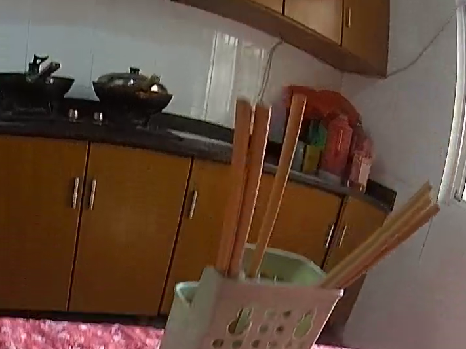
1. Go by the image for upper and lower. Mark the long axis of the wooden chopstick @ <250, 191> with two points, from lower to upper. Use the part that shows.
<231, 277> and <263, 104>
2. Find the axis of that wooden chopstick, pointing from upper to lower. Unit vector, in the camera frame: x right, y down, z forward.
(-0.14, 0.80, 0.58)
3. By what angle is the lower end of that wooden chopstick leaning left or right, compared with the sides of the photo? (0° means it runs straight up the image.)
left by 10°
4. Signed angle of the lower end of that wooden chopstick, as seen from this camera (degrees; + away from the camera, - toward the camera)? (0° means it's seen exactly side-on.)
39
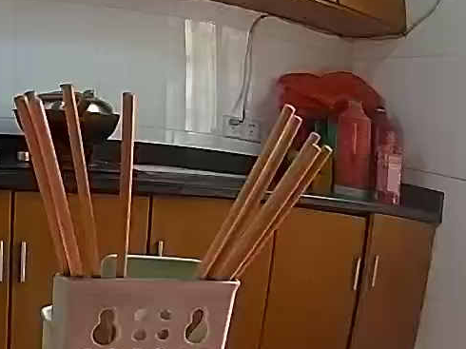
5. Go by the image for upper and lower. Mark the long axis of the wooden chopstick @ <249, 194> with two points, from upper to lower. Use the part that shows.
<297, 110> and <198, 277>
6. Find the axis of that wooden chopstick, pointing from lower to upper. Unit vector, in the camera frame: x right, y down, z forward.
(0.51, -0.85, -0.09)
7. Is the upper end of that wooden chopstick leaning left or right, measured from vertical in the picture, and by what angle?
right by 30°
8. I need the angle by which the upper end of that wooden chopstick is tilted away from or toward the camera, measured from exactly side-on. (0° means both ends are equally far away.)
toward the camera by 6°
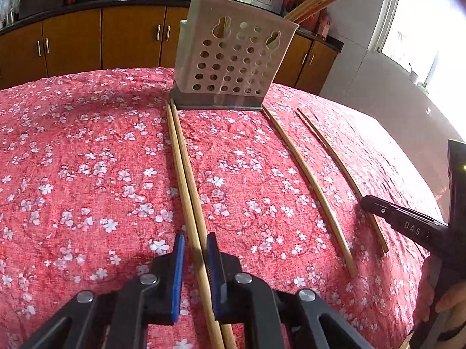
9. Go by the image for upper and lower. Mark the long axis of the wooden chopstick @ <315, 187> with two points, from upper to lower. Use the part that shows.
<262, 105> and <354, 277>
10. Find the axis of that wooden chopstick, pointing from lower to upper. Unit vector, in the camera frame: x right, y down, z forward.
(-0.27, -0.75, 0.60)
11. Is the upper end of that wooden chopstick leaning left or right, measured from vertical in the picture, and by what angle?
left by 28°
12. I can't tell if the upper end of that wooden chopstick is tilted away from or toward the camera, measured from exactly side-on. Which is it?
away from the camera
